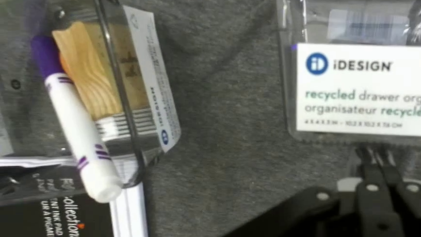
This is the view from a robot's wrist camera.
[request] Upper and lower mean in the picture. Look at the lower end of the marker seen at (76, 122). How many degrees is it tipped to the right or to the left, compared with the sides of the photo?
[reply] to the right by 24 degrees
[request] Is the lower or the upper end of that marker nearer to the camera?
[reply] the lower end
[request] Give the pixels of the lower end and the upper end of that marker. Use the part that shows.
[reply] (111, 201) and (38, 35)
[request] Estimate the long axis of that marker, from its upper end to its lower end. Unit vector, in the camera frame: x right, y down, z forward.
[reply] (0.44, 0.67, -0.60)
